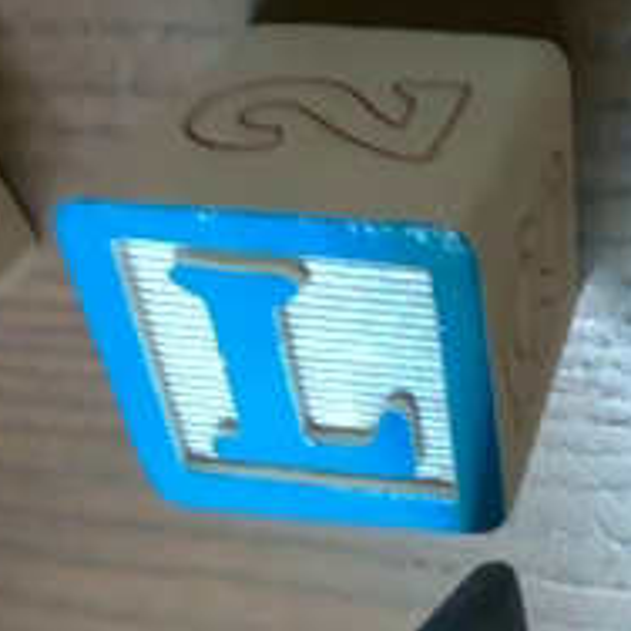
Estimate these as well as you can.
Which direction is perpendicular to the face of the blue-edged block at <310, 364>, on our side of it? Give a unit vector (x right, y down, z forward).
(-0.36, 0.59, -0.72)
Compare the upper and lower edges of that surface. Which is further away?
The lower edge.
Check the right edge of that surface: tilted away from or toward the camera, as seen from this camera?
Toward the camera.
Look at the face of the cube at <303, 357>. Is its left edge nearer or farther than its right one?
Farther.
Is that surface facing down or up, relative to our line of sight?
Down.
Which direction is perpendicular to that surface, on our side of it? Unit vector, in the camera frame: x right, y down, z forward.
(-0.36, 0.59, -0.72)
